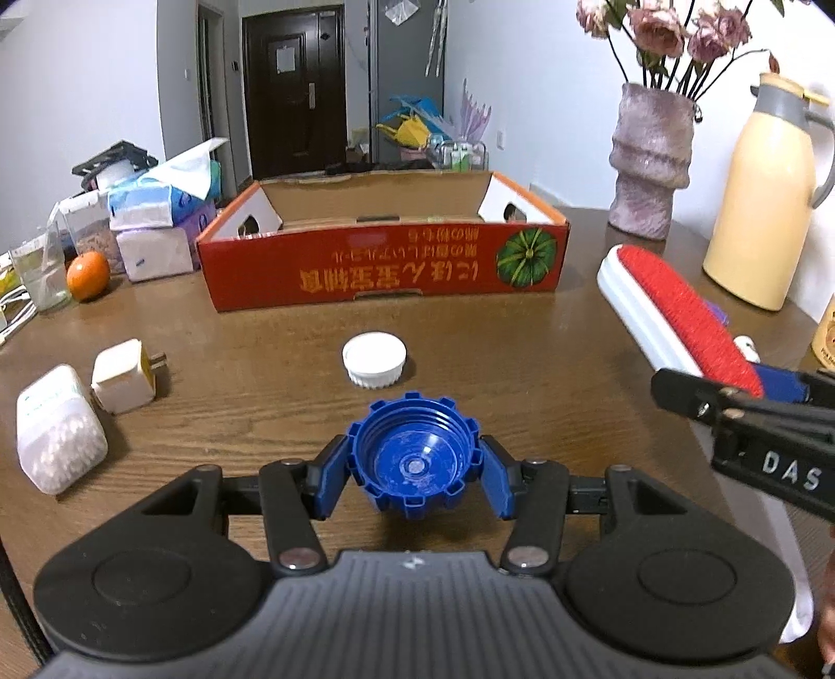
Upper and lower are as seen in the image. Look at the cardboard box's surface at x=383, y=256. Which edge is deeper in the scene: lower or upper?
Lower.
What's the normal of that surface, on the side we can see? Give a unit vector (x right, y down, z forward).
x=0.13, y=0.61, z=-0.78
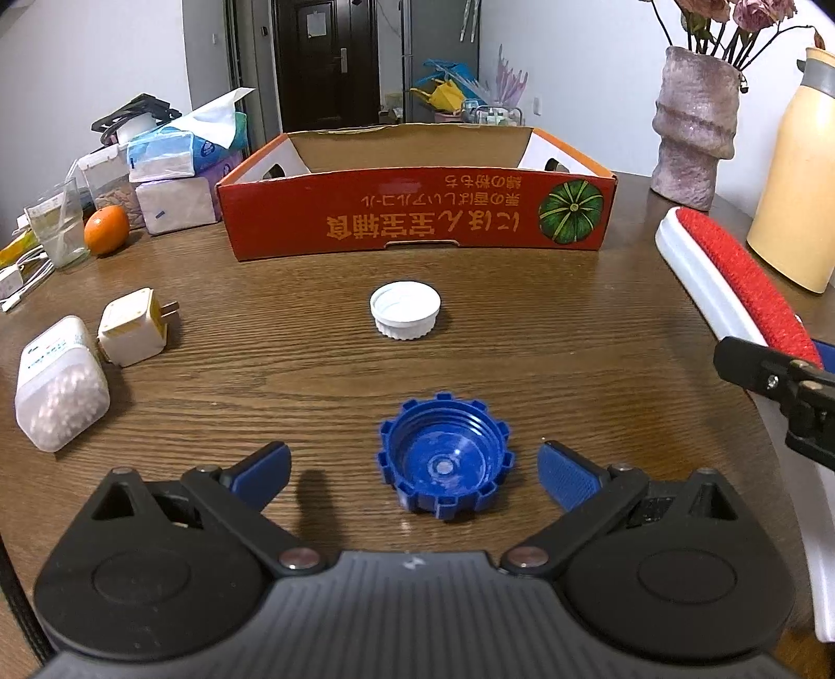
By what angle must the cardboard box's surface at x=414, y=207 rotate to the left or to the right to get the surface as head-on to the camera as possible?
Turn it left by 3°.
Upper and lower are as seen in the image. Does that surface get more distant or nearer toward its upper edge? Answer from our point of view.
Nearer.
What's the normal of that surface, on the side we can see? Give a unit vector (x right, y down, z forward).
x=0.05, y=0.69, z=-0.72
